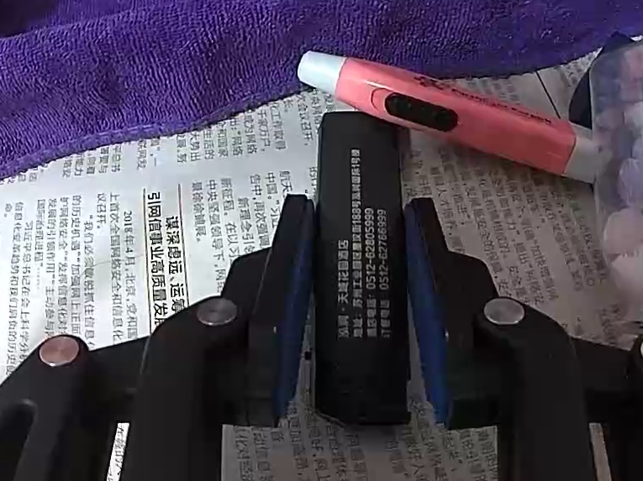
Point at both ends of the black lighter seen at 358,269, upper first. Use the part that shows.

356,111 and 361,425

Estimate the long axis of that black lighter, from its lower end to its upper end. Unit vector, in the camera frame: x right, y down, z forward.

[0.02, -0.95, 0.30]

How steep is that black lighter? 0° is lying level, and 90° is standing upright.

1 degree.

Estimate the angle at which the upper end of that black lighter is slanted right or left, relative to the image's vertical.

Left by 1 degree.

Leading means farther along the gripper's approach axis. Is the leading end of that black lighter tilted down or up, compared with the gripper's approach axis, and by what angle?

Up by 40 degrees.

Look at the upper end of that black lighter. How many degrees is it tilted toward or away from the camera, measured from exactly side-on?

Away from the camera by 16 degrees.

